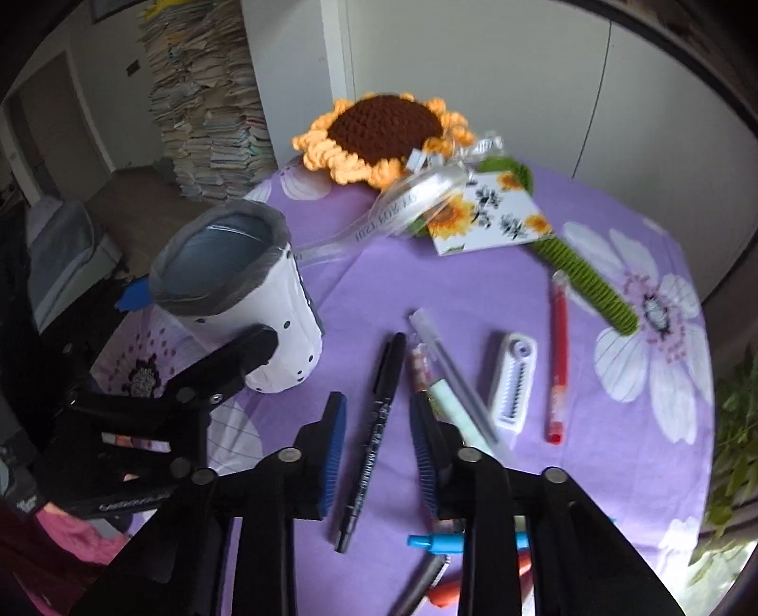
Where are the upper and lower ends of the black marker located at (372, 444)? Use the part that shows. (399, 332) and (342, 553)
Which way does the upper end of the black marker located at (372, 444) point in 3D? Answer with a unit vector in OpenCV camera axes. (0.24, -0.82, 0.52)
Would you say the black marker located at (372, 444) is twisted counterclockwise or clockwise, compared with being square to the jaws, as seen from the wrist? CW
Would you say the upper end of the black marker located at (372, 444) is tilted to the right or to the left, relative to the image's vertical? Right
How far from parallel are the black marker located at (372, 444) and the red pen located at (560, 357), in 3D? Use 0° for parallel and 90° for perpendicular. 5°
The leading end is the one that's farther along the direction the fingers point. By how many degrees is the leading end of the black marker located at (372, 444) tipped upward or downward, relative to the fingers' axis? Up by 46°
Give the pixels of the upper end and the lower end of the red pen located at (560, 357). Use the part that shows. (556, 270) and (553, 444)
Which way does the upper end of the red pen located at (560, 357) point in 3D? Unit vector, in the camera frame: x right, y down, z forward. (0.32, -0.78, 0.53)
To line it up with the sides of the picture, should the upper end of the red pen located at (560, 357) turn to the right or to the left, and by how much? Turn it left by 1°
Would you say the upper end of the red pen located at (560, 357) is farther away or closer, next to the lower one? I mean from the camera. Farther away
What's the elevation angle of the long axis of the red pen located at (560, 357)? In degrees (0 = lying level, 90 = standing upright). 0°
